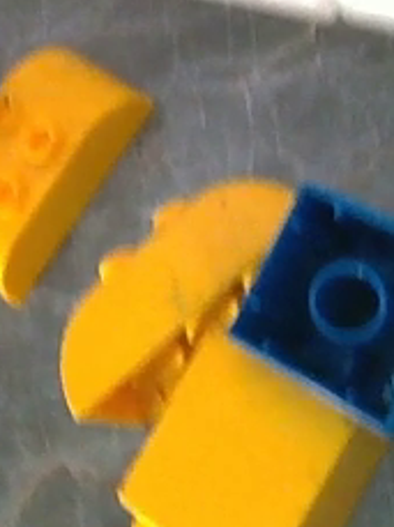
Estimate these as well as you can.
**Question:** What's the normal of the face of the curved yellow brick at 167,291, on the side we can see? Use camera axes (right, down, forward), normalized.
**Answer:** (-0.40, -0.18, -0.90)

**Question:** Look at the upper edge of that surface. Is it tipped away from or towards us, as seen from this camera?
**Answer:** Away

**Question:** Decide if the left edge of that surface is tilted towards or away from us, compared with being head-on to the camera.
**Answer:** Away

